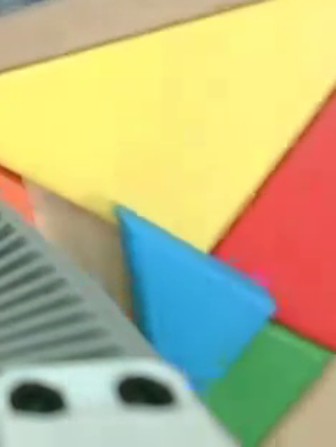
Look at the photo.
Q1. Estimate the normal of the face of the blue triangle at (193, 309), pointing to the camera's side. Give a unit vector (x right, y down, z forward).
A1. x=0.26, y=0.35, z=-0.90

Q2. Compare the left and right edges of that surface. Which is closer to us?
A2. Left

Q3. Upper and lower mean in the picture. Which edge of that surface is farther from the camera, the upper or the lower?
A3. Lower

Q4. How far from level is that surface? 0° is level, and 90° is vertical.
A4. 5 degrees

